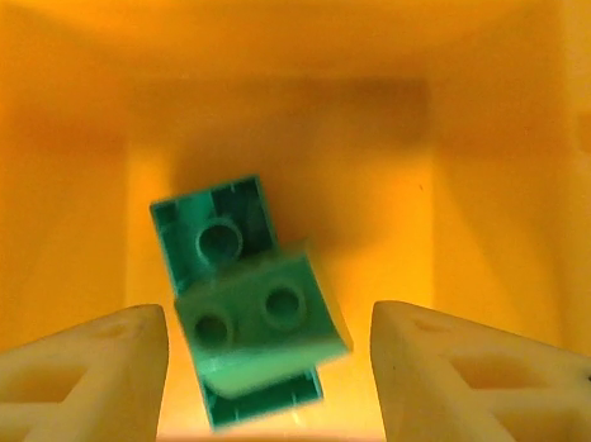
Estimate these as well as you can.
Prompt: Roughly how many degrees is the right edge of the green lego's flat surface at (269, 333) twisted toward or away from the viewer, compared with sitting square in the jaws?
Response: 3° away

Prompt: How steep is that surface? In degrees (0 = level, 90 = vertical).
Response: 7°

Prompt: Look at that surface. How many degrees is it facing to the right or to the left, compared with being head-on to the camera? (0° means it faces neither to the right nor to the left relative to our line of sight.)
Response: 4° right

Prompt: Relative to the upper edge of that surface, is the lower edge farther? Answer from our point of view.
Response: yes

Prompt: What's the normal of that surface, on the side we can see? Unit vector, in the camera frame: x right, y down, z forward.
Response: x=0.11, y=0.13, z=-0.98

